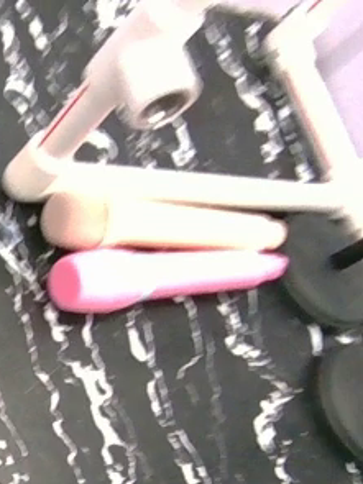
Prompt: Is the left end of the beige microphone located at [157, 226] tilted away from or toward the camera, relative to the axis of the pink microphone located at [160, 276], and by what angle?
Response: away by 3 degrees

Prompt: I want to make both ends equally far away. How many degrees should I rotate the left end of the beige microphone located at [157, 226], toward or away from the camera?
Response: turn it away from the camera by 49 degrees

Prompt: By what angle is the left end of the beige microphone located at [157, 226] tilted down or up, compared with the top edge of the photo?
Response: up by 4 degrees

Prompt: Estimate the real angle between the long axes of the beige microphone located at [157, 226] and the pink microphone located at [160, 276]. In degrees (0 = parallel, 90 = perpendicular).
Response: 5 degrees

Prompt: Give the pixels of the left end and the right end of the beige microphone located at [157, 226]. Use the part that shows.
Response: [41, 218] and [285, 235]

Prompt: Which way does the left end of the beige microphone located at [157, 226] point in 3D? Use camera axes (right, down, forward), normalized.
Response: [-0.65, -0.06, -0.76]

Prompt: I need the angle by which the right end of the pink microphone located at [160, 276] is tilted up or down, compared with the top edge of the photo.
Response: up by 4 degrees

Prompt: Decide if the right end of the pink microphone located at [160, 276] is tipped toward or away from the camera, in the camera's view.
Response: away

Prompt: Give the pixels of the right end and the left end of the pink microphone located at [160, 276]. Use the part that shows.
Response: [286, 267] and [48, 284]

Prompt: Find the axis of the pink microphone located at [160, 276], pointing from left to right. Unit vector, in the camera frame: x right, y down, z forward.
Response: [0.61, 0.00, 0.79]

